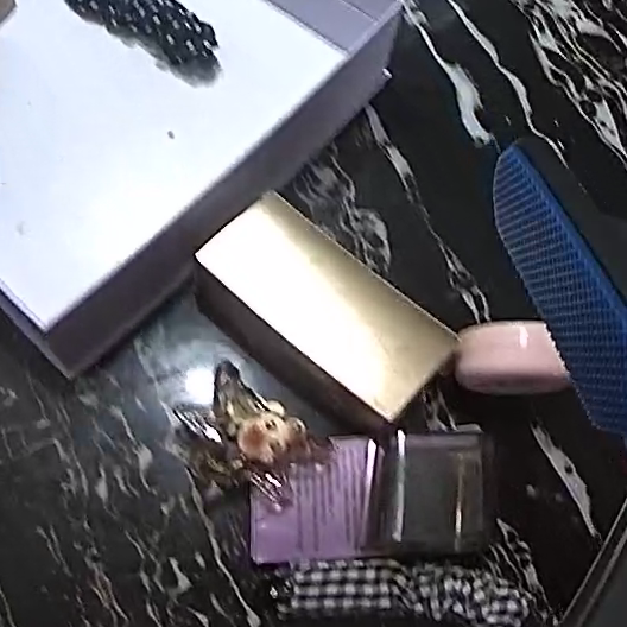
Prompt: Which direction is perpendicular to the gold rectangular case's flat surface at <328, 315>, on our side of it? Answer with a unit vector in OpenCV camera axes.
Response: x=0.12, y=-0.32, z=-0.94

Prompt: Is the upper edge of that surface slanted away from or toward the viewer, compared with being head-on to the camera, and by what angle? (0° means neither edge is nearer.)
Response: Away from the viewer by 19 degrees

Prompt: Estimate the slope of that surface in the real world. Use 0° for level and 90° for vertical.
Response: 0 degrees

